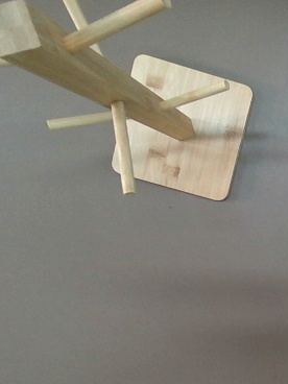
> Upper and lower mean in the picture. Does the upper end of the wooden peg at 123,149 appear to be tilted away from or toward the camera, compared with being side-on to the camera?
Away
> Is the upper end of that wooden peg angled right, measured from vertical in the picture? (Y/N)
N
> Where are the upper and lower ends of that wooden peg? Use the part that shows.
116,101 and 130,194
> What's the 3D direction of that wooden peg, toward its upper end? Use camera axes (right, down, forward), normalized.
(-0.11, -0.92, 0.37)
